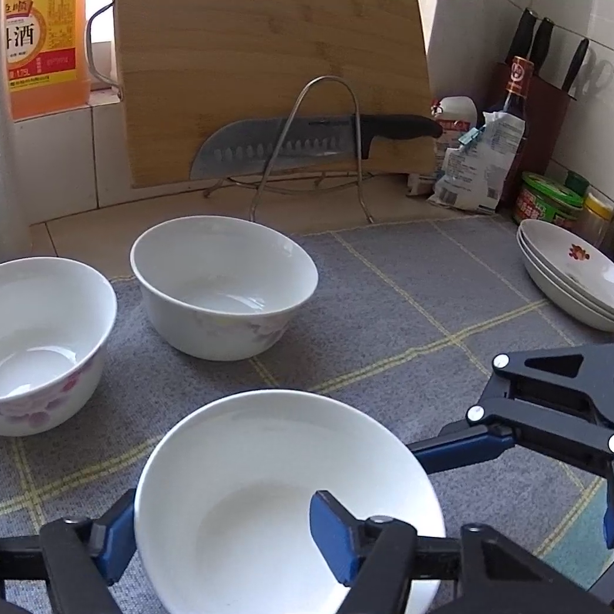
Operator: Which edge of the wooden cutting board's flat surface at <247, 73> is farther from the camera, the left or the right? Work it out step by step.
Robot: Normal (right, down, forward): [0.59, 0.23, -0.77]
Result: right
